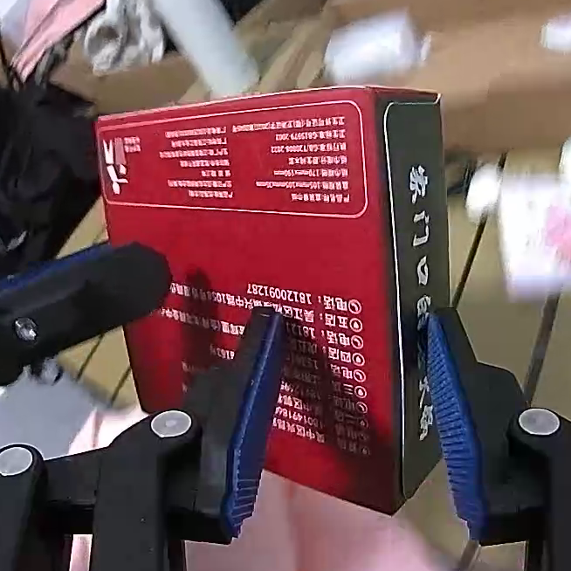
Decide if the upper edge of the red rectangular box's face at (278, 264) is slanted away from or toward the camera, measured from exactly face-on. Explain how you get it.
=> Normal (right, down, forward): x=-0.59, y=0.25, z=-0.76
Result: Toward
